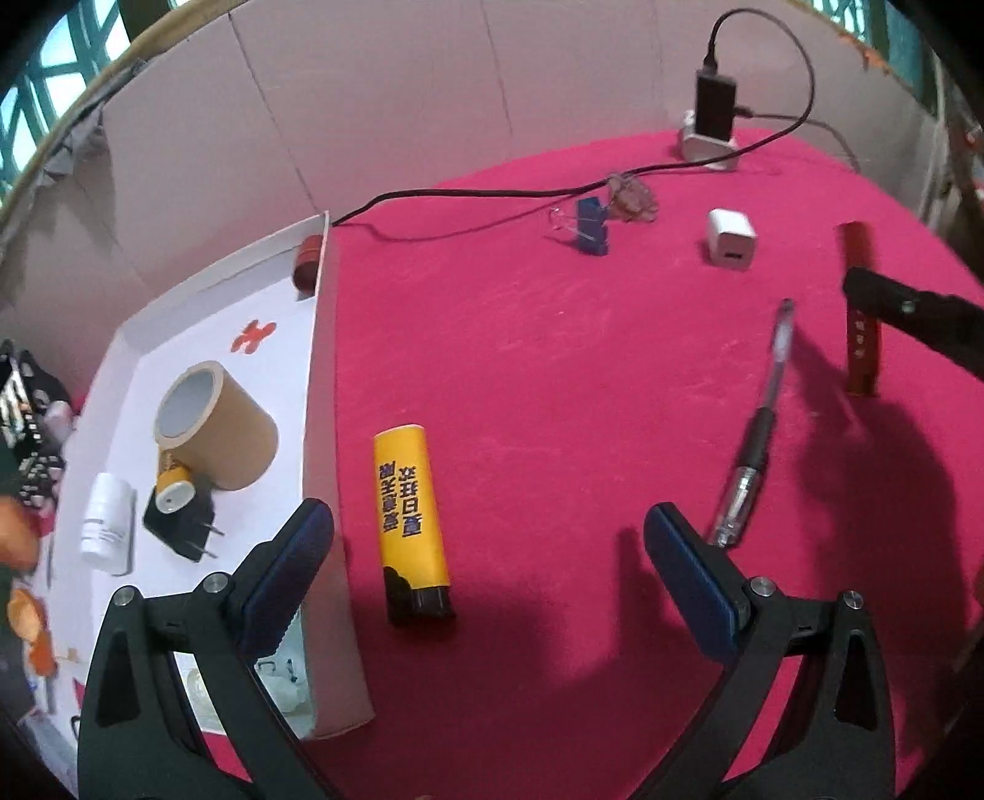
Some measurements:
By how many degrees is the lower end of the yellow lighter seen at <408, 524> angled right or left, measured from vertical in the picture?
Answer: right by 6°
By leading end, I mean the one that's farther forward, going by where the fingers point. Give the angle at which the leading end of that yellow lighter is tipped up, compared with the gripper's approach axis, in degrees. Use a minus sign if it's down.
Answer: 40
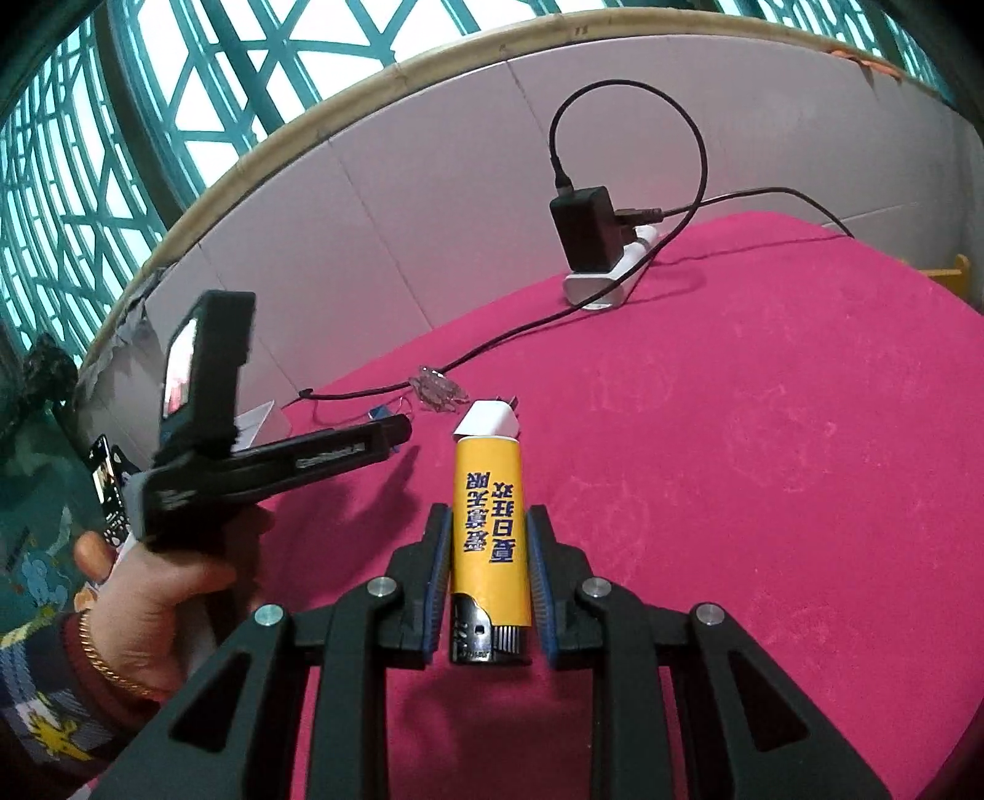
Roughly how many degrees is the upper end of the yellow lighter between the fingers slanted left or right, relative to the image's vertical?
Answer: left by 1°
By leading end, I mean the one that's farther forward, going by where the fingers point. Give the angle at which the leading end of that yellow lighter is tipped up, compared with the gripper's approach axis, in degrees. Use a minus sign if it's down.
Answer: 38
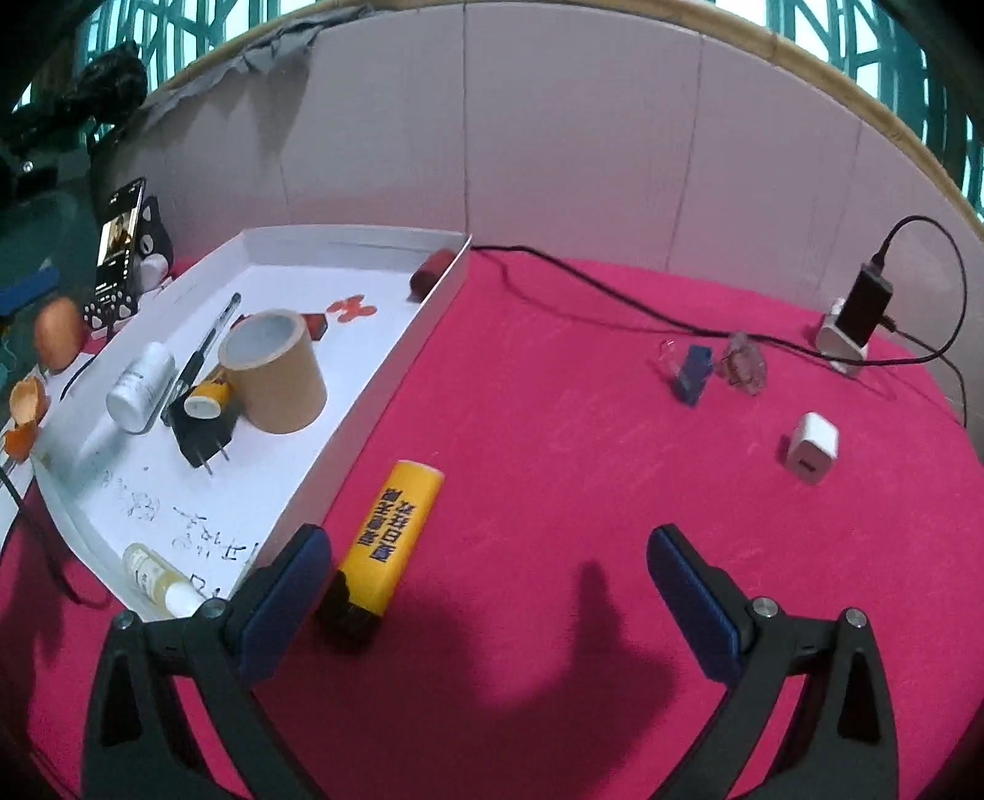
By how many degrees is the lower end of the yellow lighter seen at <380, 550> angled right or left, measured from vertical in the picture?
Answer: left by 26°
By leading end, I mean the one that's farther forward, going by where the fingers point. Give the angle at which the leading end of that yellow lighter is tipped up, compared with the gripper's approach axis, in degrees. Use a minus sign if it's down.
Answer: 34
